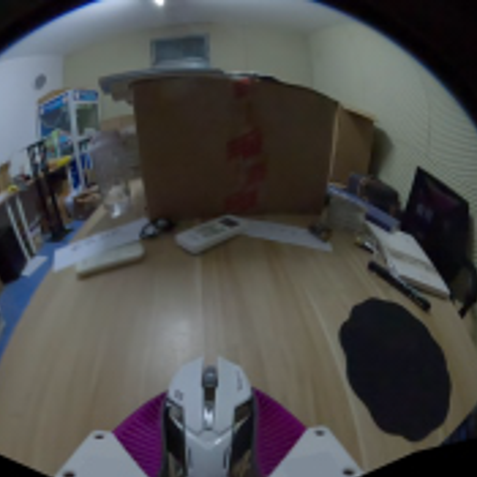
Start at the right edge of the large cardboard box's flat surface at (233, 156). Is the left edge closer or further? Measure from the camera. Closer
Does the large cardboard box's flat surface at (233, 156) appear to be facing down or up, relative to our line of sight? Down
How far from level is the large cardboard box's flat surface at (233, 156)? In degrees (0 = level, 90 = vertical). 89°
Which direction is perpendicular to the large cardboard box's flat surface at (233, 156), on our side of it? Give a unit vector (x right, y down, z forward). (0.25, 0.49, -0.84)
